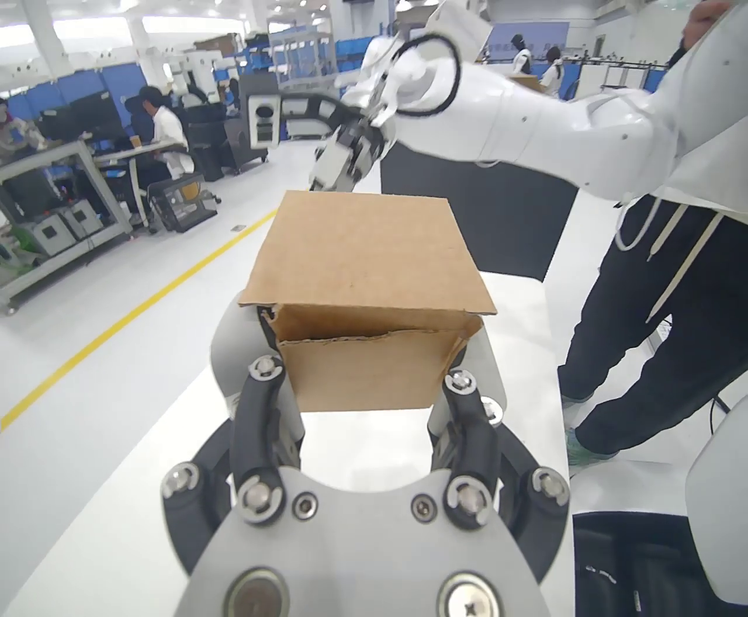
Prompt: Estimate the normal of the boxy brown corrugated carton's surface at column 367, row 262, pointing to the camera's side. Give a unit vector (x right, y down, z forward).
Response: [0.08, -0.65, -0.75]

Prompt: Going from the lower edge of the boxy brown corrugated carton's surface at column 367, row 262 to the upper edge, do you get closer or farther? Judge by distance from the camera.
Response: Farther

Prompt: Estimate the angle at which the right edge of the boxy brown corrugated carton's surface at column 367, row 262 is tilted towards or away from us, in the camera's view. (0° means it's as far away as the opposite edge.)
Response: 5° away

